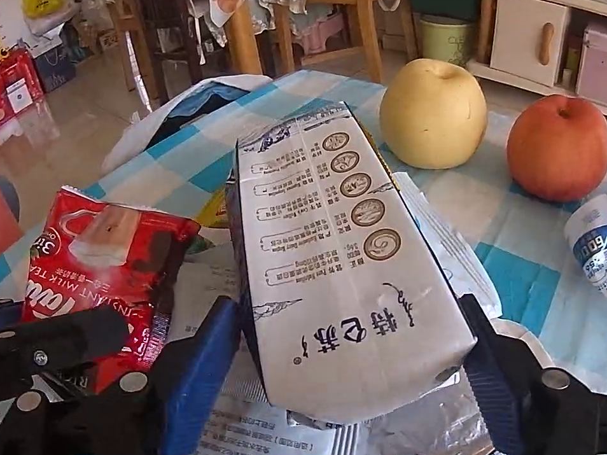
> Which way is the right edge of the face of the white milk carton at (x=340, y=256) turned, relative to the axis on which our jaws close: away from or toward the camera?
Toward the camera.
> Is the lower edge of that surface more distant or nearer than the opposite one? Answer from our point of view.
Nearer.
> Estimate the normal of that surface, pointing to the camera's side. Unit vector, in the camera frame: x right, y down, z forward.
(-0.27, -0.64, -0.72)
